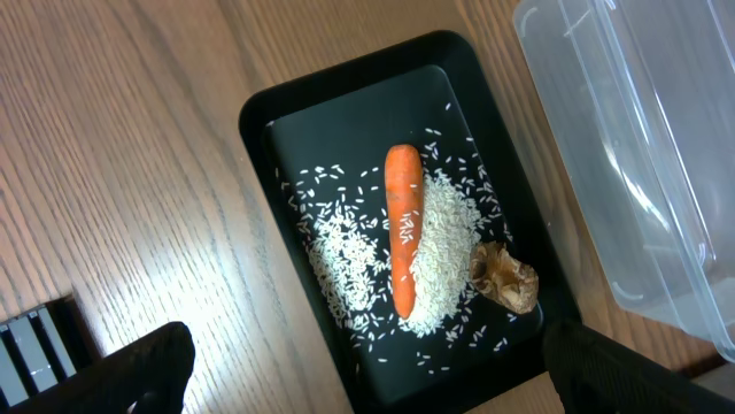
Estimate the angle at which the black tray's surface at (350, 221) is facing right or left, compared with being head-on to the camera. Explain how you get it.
Normal (right, down, forward): [0.11, -0.05, -0.99]
Result: 4 degrees right
